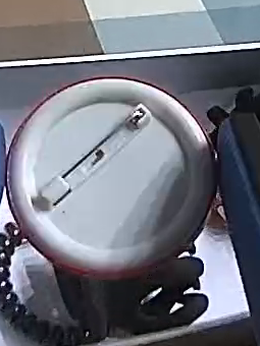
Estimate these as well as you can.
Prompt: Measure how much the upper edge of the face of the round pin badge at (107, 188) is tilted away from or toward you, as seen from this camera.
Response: away by 14°

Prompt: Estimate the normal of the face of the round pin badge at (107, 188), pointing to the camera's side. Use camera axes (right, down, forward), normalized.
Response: [0.01, -0.27, -0.96]

